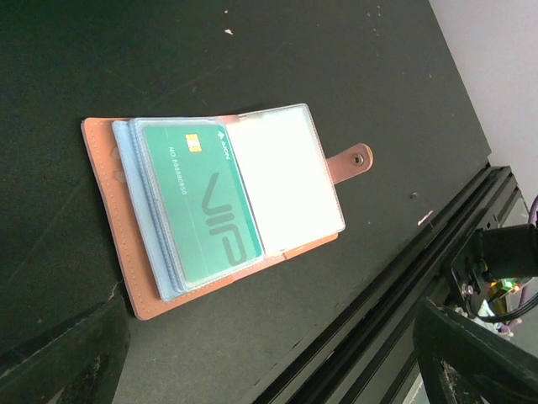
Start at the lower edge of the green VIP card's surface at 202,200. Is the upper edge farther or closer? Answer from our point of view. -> Farther.
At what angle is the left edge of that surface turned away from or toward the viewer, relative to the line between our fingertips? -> Toward by 41 degrees.
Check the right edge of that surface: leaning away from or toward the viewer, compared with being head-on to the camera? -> Away.
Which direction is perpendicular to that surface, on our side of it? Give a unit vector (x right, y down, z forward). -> [0.65, -0.25, -0.72]
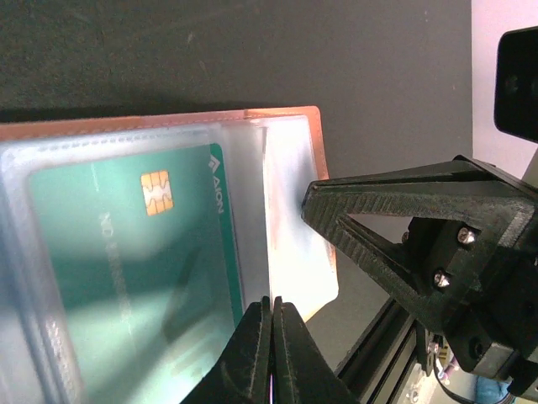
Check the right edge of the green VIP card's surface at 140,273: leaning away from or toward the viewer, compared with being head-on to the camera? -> Away.
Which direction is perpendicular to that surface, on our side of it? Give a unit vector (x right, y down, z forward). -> [0.76, 0.04, -0.65]
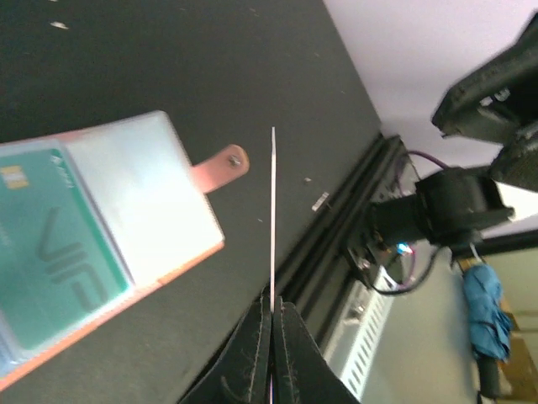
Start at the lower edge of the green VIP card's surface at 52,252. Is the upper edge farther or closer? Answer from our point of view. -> Farther.
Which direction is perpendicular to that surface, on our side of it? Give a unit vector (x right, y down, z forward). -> [0.76, -0.29, -0.58]
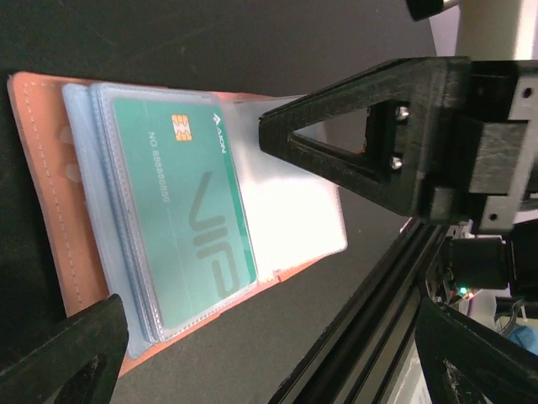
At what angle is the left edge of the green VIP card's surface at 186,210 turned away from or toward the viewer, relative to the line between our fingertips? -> Toward by 52 degrees.
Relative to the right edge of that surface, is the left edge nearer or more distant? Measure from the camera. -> Nearer.
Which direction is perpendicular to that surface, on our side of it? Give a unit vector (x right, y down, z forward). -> [0.78, -0.13, -0.62]
